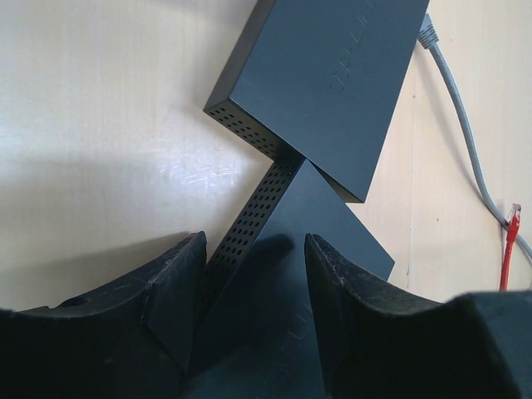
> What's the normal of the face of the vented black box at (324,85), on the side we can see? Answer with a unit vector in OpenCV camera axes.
x=0.58, y=0.01, z=-0.82
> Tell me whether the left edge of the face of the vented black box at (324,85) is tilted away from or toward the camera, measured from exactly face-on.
toward the camera
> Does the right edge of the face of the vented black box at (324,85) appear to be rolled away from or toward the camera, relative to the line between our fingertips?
away from the camera
